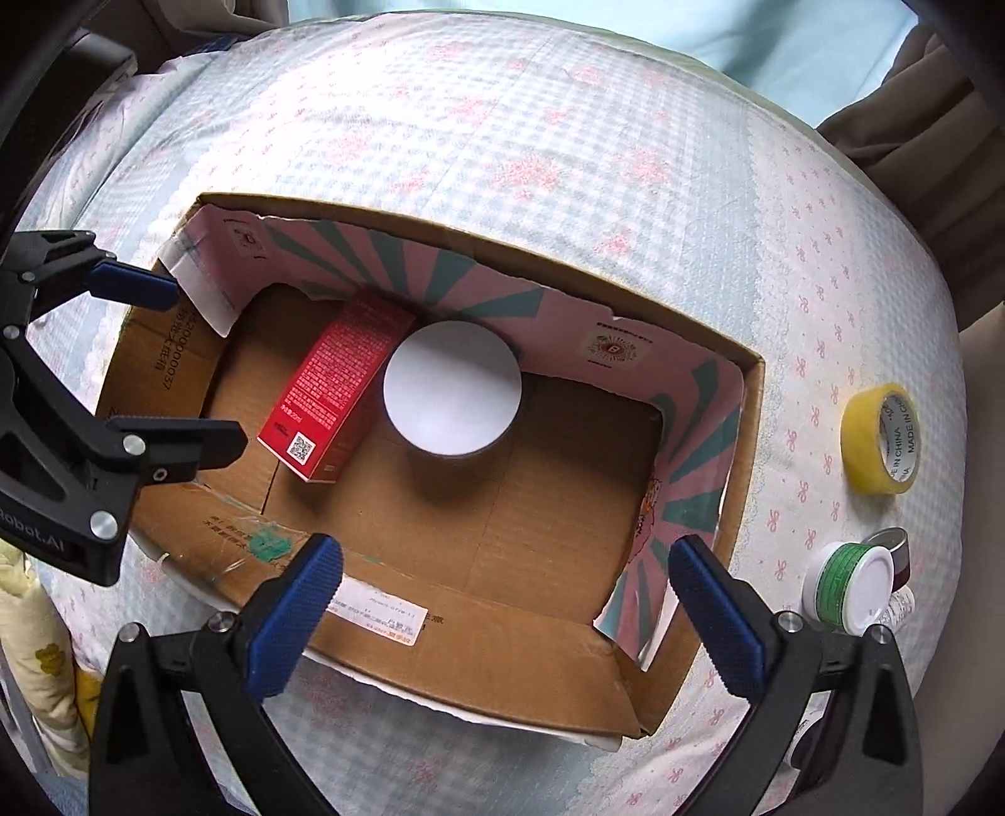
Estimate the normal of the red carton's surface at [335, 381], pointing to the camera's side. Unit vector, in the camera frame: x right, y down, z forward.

(0.05, -0.20, -0.98)

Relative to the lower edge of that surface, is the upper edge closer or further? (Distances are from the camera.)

Further.

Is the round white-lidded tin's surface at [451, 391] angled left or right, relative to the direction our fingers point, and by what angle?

Right by 2°.

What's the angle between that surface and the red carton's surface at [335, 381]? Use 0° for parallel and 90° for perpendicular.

1°.

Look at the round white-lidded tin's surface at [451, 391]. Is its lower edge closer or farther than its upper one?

Closer.

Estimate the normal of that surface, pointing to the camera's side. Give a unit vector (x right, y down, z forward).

(0.03, -0.19, -0.98)

